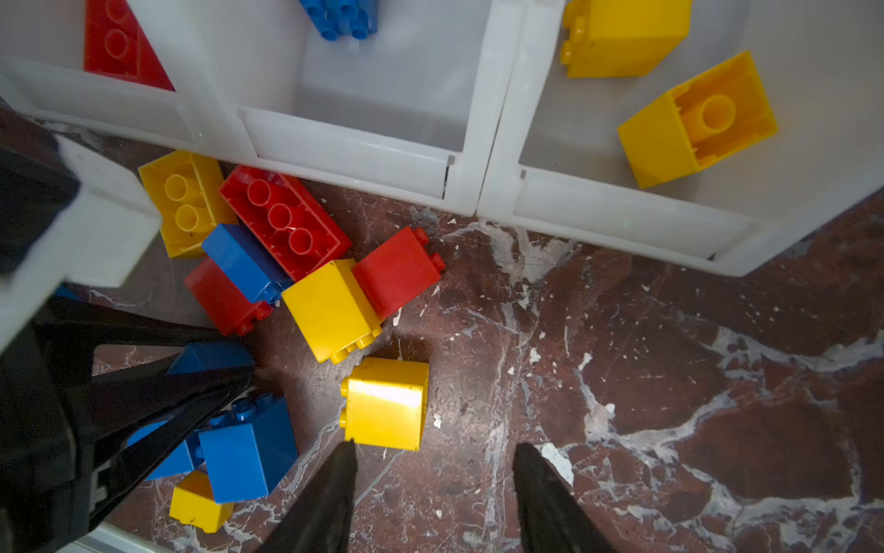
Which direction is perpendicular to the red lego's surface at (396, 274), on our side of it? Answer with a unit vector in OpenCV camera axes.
[-0.05, 0.08, -1.00]
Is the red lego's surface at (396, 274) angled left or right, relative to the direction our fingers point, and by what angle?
6° left
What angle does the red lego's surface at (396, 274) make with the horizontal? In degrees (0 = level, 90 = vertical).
1°
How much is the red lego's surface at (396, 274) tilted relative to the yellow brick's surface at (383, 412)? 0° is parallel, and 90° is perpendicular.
0°
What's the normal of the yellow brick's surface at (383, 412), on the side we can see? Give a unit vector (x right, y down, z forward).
[-0.05, 0.08, -1.00]
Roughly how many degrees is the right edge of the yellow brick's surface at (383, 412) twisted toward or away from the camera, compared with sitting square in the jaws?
6° toward
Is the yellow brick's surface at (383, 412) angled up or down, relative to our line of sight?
down
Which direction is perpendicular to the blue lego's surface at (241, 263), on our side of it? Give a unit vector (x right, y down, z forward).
[-0.04, 0.08, -1.00]
